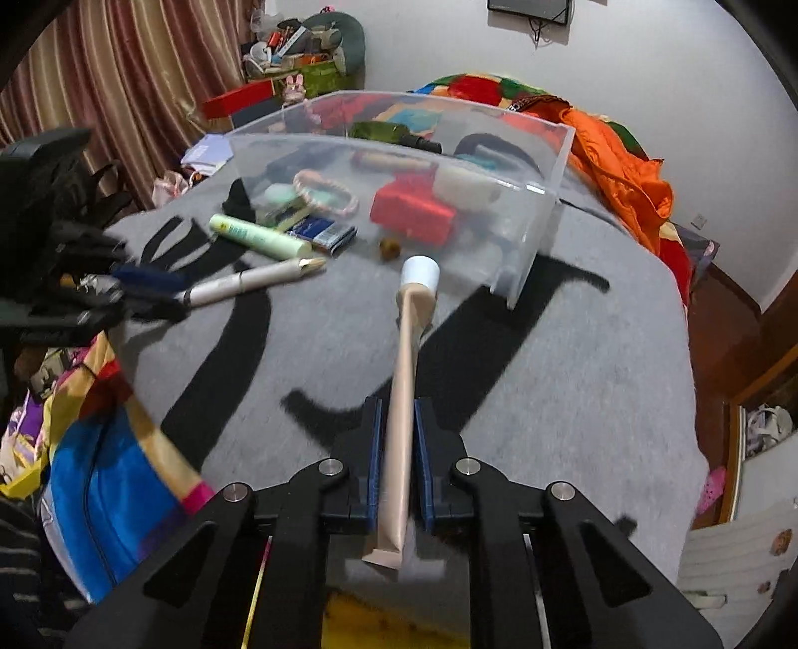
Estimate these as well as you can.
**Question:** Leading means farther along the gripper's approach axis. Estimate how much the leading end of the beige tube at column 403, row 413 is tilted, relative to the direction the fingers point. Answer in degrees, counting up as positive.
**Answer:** 33

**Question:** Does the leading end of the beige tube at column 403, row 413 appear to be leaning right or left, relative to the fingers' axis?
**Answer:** right

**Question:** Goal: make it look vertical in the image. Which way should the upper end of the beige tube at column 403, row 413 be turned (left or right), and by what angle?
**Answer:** turn it left by 7°

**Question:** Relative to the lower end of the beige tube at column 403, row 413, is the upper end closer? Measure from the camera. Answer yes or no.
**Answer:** no

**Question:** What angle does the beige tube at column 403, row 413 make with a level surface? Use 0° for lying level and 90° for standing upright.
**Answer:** 5°

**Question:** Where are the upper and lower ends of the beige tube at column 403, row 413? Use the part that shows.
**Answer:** column 421, row 255 and column 381, row 568

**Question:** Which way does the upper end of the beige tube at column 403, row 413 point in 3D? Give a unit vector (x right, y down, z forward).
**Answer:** (0.11, -0.72, 0.68)

